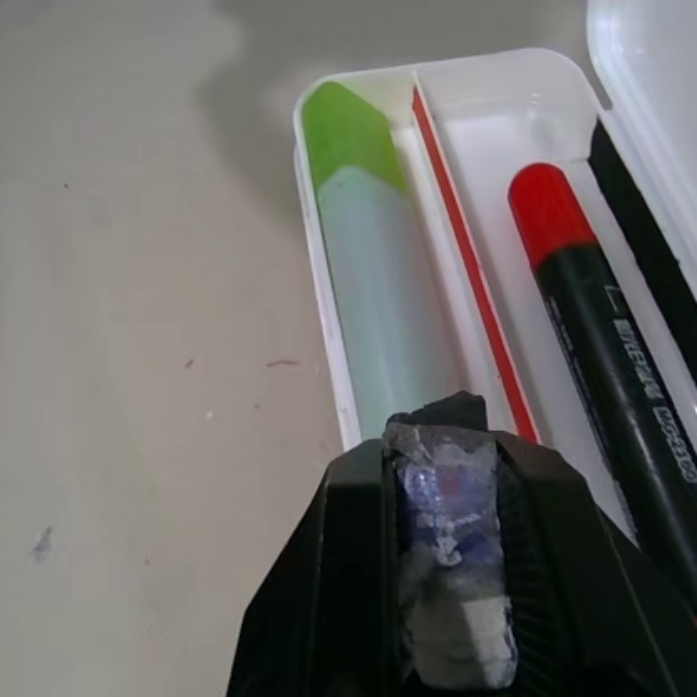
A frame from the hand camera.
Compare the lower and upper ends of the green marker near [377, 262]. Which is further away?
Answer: The upper end
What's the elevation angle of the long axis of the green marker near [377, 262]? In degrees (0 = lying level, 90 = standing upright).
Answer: 2°
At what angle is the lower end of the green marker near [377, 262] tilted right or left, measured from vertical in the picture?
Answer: Right by 14°
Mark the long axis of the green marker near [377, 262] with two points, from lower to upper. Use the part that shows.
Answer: [417, 427] and [333, 80]
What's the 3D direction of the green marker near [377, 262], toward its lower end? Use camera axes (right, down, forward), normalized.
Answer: [0.17, 0.85, -0.50]
